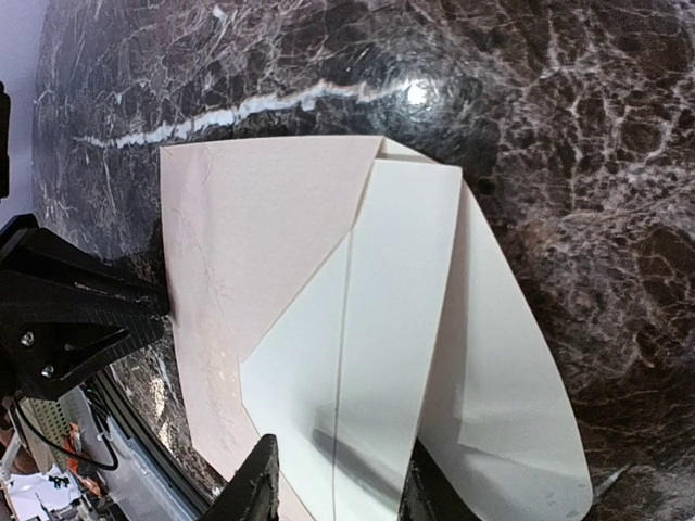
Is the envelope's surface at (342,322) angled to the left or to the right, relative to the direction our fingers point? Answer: Left.
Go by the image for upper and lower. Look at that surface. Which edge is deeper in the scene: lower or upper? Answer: Lower.
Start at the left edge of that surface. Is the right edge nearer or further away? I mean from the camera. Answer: Nearer.
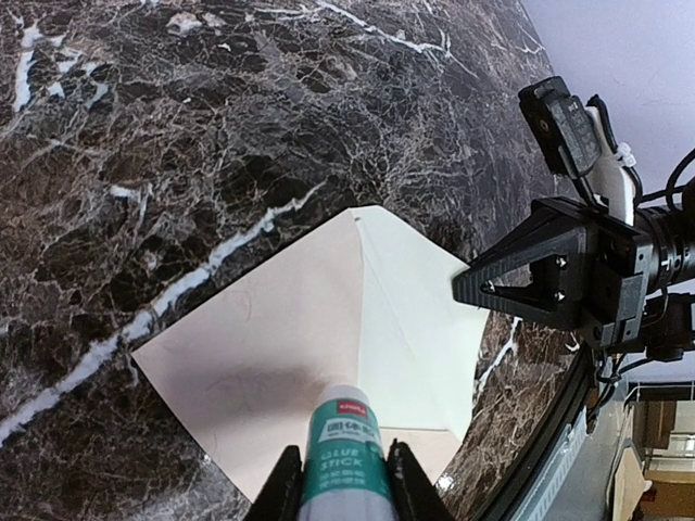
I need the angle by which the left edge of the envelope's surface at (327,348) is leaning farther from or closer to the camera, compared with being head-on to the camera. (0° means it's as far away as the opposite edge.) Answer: 36 degrees closer.
